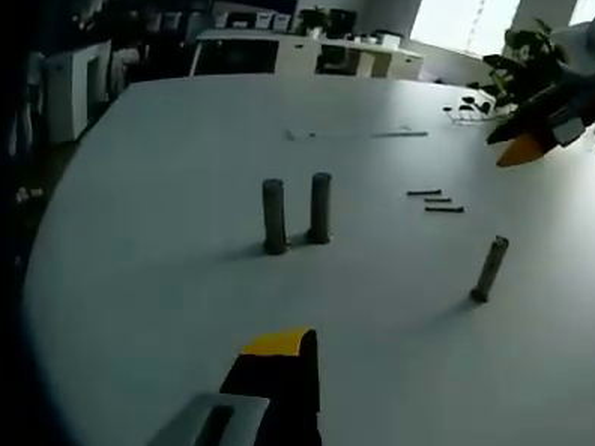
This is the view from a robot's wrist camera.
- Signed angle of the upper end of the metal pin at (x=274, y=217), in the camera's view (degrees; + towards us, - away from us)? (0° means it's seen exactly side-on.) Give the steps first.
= Ends: upper (x=272, y=179); lower (x=277, y=254)
Axis, lower to upper (right, down, forward): (-0.02, -0.85, -0.53)
Result: 31
